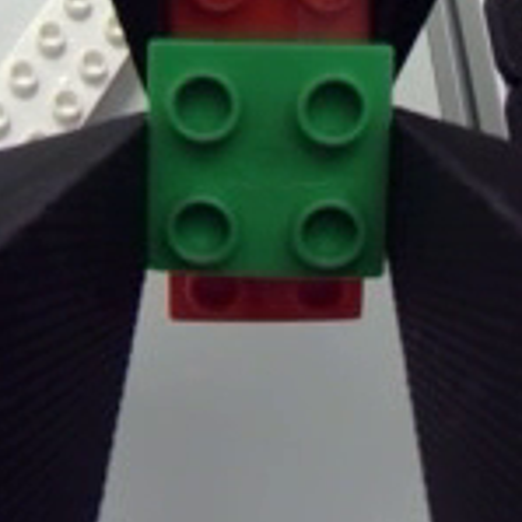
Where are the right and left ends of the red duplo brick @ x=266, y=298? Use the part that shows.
x=362, y=298 and x=169, y=295

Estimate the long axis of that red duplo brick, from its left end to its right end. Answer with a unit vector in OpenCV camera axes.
(0.99, 0.01, -0.13)

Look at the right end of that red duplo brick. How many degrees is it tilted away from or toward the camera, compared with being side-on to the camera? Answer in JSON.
{"direction": "toward", "degrees": 7}

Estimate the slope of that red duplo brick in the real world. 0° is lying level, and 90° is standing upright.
27 degrees

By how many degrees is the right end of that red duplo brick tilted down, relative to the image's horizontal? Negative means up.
1

